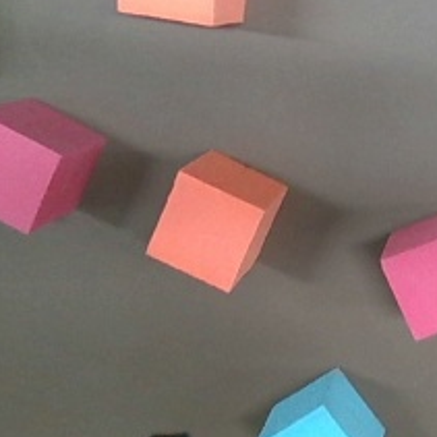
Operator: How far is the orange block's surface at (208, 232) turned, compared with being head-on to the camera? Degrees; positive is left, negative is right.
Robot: 22
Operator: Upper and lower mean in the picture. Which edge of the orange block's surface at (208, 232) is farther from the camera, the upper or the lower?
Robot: lower
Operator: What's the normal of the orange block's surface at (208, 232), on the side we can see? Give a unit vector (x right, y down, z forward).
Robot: x=-0.36, y=0.27, z=-0.90
